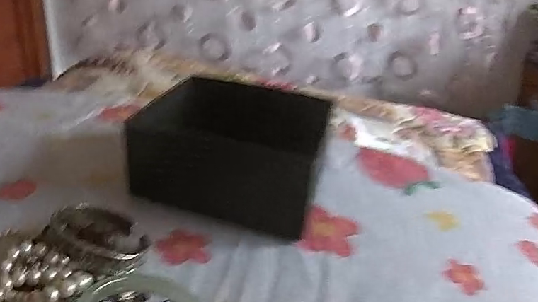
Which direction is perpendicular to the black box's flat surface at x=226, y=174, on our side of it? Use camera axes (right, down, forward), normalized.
x=-0.21, y=0.40, z=-0.89
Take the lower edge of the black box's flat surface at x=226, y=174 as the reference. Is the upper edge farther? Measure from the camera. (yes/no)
no
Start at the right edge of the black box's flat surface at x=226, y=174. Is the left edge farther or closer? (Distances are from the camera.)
farther
